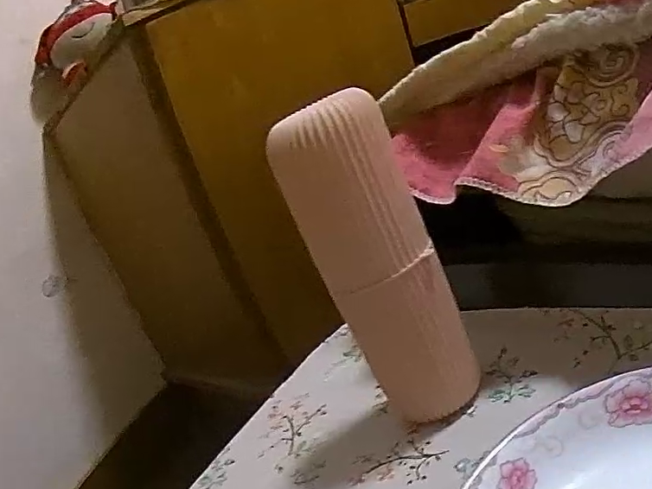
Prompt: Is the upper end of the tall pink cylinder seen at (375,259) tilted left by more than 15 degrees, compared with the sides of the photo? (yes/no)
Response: Yes

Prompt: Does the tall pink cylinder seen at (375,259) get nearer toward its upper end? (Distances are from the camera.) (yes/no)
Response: Yes

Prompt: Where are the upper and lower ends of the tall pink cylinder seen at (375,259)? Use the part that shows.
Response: (306,107) and (453,412)

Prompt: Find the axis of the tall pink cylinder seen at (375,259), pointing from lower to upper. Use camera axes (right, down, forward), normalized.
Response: [-0.47, -0.85, -0.25]

